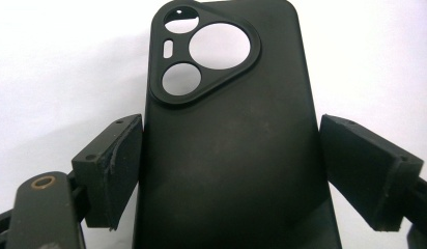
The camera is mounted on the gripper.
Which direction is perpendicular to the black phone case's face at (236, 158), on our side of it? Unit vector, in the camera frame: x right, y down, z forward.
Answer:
x=-0.01, y=-0.34, z=-0.94
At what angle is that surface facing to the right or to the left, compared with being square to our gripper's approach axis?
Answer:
2° left.
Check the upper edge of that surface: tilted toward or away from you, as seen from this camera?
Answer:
Away.
